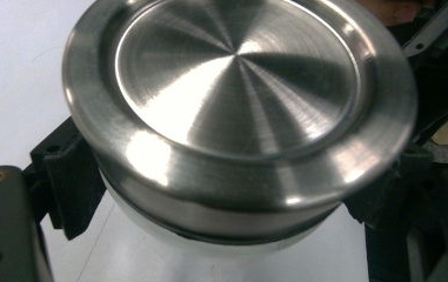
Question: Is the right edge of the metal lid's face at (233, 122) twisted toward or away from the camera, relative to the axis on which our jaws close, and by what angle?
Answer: Away by 2 degrees.

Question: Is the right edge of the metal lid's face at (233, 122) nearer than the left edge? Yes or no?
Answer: No.

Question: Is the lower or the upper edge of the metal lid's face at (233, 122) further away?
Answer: Upper.

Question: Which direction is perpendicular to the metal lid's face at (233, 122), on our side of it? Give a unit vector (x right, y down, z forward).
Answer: [0.11, -0.48, -0.87]

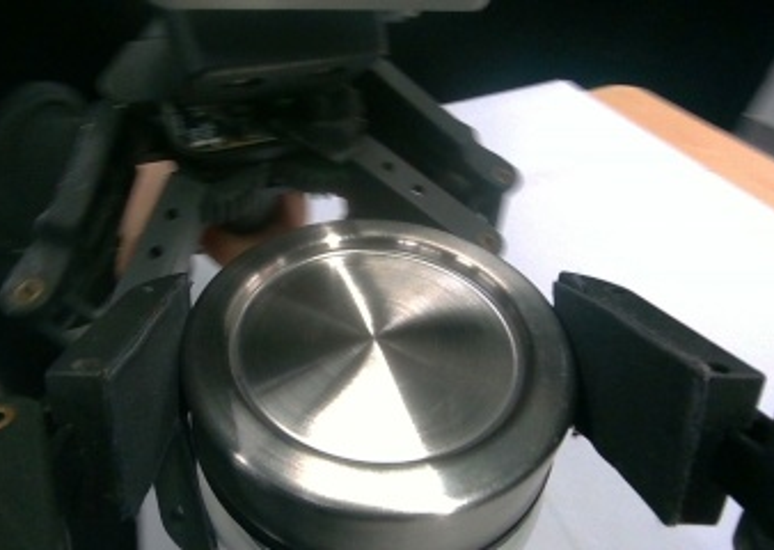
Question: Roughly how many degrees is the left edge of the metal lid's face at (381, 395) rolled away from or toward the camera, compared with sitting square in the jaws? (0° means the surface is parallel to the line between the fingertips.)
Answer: 0 degrees.

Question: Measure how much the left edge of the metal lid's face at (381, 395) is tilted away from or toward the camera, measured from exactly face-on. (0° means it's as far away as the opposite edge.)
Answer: Toward by 6 degrees.

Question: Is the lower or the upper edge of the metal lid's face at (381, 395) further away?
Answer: Upper.

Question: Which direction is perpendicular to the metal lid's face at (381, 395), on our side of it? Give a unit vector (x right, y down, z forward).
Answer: [0.10, -0.66, -0.74]

